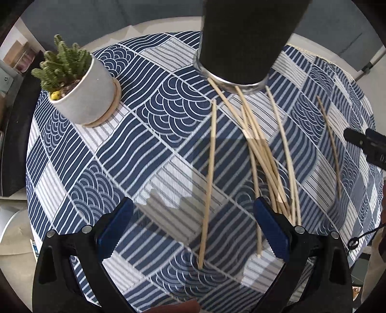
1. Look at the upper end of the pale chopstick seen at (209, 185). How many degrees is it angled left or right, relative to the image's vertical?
Right by 5°
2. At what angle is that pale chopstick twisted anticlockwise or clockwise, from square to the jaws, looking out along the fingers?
Clockwise by 6°
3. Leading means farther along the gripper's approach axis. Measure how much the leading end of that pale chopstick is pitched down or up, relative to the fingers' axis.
Up by 64°
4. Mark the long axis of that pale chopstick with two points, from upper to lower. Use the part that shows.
(214, 100) and (199, 269)
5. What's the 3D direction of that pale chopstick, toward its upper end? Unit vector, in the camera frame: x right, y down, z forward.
(0.09, -0.98, 0.19)
